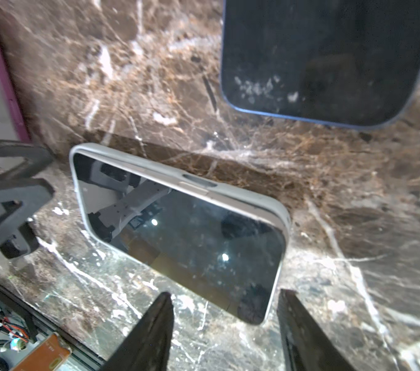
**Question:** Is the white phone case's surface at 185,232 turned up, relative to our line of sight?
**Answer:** Nope

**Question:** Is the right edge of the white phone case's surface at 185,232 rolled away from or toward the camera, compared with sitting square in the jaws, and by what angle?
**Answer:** Toward the camera by 24 degrees

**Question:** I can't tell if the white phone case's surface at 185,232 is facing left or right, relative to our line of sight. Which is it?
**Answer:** Left

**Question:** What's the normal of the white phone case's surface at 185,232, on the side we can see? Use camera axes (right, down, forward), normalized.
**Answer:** x=-0.46, y=0.37, z=-0.80

